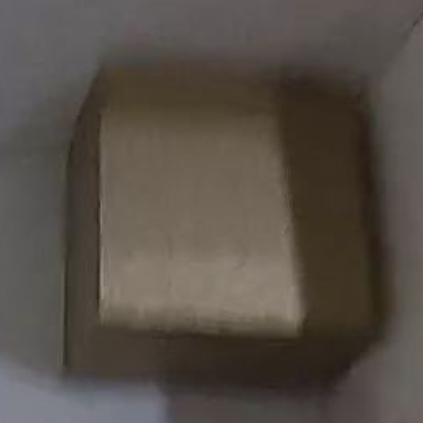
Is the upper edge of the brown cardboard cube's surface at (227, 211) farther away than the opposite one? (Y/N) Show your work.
Normal (right, down, forward): x=0.26, y=-0.36, z=-0.90
Result: Y
